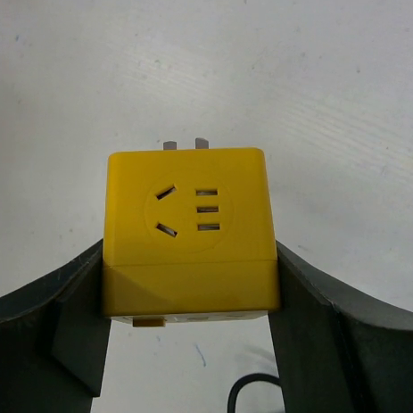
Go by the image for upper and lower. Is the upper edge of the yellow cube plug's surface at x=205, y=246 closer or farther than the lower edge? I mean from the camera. Farther.
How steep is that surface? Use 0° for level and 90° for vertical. 31 degrees.
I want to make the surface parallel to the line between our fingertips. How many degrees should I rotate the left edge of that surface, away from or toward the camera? 0 degrees.
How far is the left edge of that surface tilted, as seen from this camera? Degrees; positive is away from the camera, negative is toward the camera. -2
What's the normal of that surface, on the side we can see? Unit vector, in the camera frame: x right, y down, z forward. [0.03, -0.32, -0.95]
